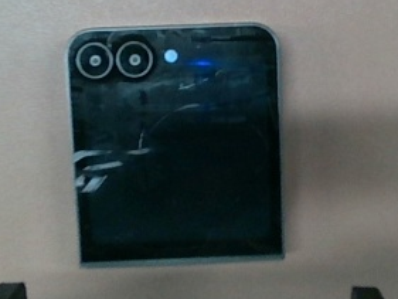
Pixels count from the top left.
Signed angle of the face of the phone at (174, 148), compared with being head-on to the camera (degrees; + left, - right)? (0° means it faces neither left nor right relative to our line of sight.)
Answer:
2
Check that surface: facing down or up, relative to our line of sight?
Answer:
Down
